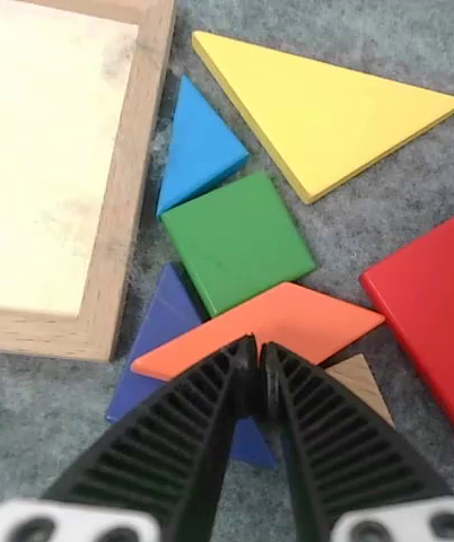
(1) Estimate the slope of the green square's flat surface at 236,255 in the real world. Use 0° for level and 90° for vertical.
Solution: 3 degrees
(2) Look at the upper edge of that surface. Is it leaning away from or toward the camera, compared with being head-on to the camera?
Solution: away from the camera
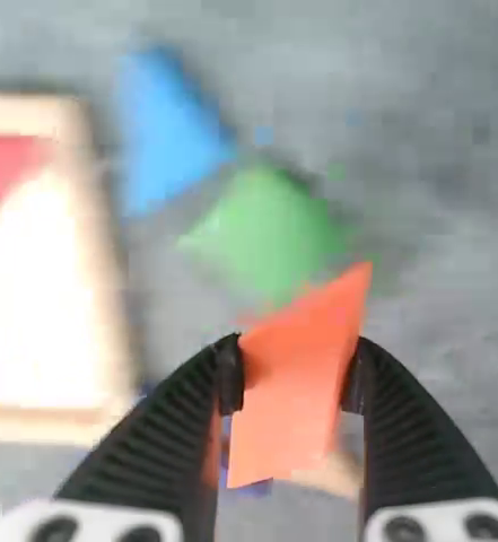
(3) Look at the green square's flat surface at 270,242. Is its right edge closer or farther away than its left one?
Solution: closer
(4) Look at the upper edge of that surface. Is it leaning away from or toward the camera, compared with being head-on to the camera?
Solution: toward the camera
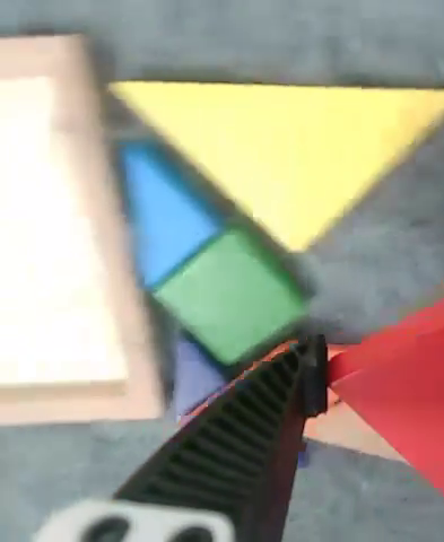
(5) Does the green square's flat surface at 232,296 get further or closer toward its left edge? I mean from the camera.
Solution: further
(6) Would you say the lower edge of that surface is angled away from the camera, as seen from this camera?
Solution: yes
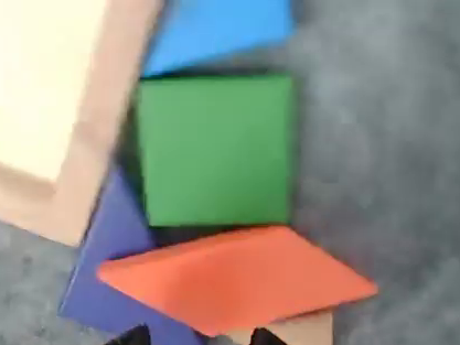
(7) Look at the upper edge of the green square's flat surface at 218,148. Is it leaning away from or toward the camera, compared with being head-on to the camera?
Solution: toward the camera
